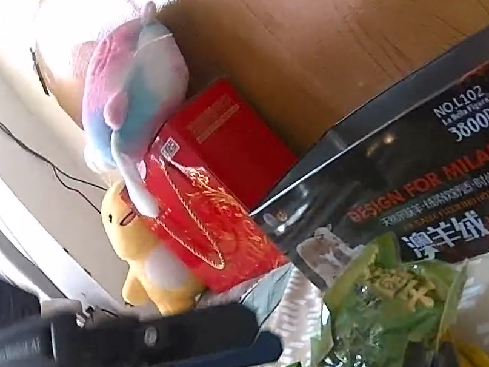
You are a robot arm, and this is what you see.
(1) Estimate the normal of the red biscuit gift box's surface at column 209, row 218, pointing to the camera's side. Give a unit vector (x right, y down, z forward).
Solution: [-0.54, 0.58, -0.61]
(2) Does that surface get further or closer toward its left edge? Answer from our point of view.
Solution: Further
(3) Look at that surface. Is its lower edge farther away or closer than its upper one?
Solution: Farther away
